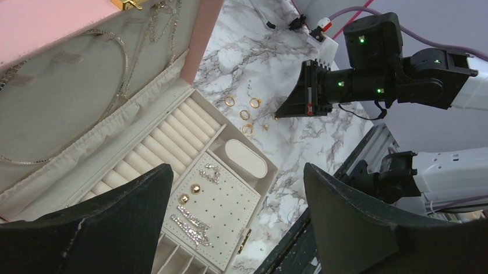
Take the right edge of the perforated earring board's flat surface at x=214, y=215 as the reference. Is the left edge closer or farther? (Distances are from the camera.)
closer

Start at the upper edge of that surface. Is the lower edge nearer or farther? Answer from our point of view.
nearer

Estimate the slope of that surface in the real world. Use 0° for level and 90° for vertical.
4 degrees

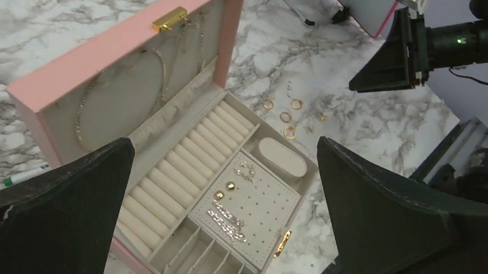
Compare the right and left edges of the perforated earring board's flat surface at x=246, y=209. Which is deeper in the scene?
right

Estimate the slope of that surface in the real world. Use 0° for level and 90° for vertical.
4 degrees

